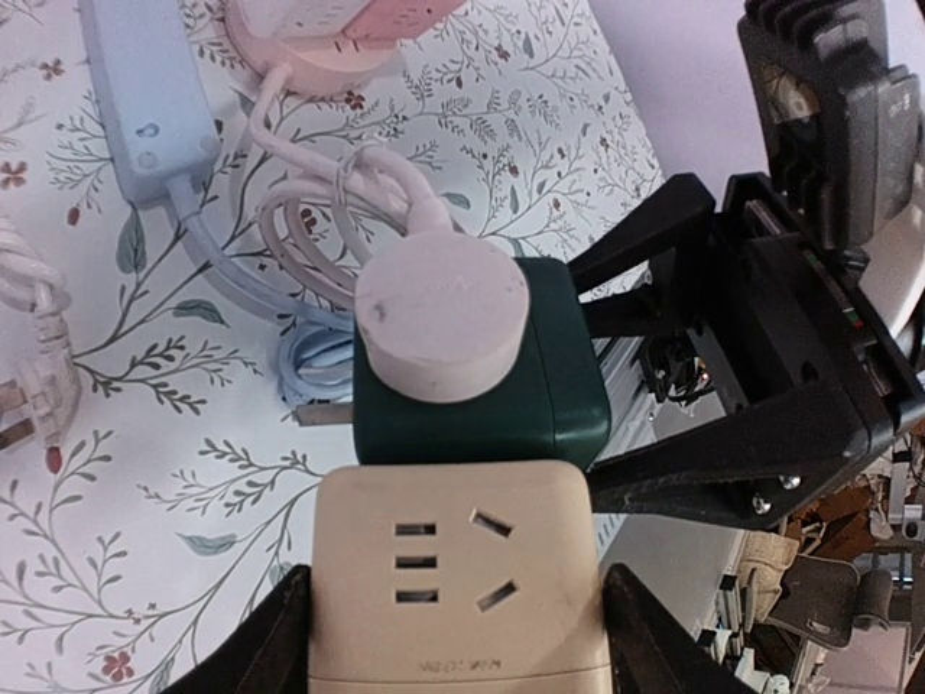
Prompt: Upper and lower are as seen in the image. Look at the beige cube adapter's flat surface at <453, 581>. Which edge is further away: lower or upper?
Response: upper

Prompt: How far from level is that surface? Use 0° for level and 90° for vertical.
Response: 48 deg

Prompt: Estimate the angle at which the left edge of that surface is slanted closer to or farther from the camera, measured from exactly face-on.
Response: 2 deg closer

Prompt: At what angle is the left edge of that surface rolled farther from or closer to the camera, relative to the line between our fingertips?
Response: 2 deg closer

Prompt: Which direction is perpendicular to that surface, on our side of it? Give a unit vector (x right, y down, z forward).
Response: x=0.05, y=-0.59, z=-0.81

